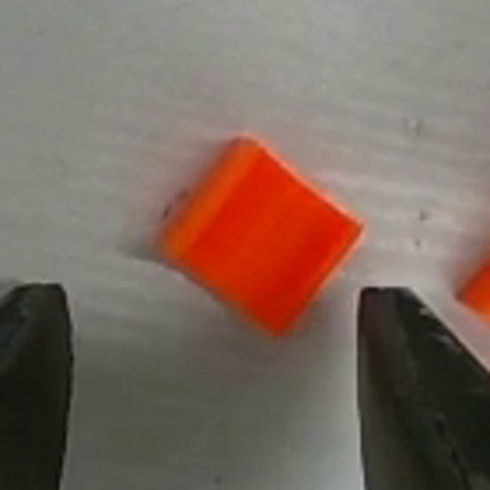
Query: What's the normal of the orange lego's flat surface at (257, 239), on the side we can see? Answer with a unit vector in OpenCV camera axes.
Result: (0.13, 0.18, -0.98)
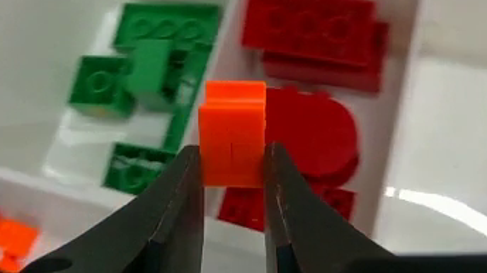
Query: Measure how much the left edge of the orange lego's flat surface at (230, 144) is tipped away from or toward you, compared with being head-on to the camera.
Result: 7 deg toward me
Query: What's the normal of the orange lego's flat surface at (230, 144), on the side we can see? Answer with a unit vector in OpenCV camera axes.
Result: (0.13, 0.39, -0.91)
